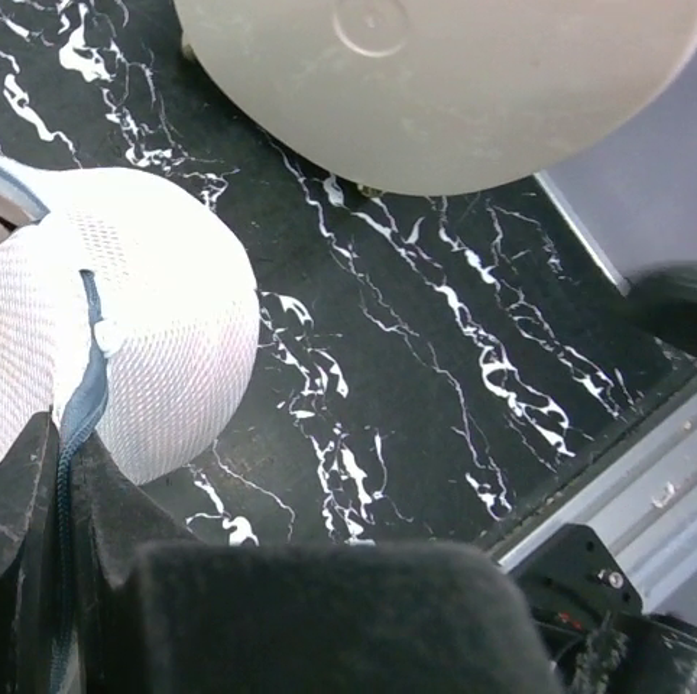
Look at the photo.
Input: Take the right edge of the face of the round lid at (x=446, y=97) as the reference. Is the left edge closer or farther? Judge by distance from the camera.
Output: farther
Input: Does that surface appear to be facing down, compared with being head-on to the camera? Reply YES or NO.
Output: YES
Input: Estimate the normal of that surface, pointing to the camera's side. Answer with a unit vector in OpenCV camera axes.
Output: [-0.48, 0.78, -0.39]
